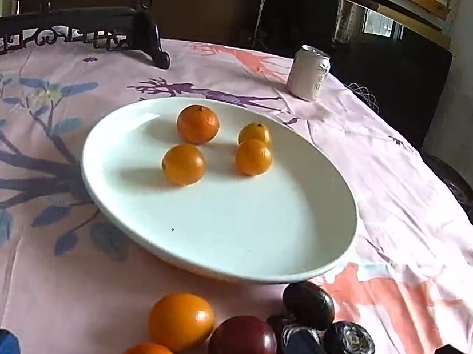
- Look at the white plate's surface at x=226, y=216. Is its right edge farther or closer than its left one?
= farther
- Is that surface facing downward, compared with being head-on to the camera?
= no
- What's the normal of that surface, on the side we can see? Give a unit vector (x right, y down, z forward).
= [0.29, -0.78, -0.56]
